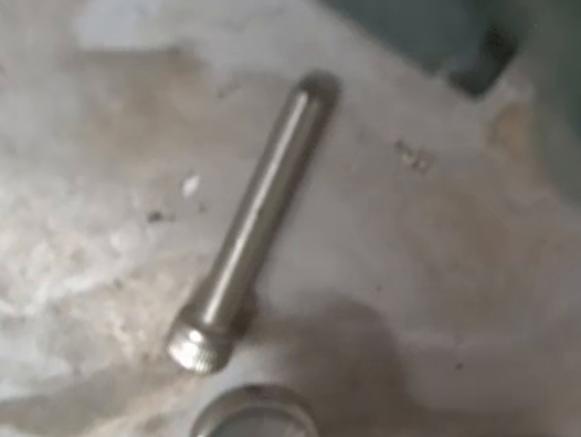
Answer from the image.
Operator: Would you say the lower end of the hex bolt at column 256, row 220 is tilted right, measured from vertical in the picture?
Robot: no
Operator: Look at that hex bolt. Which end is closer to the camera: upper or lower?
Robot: upper
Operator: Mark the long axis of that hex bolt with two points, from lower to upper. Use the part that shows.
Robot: column 188, row 371 and column 323, row 73
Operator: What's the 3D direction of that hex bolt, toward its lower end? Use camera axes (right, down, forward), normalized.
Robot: (-0.42, 0.84, 0.35)
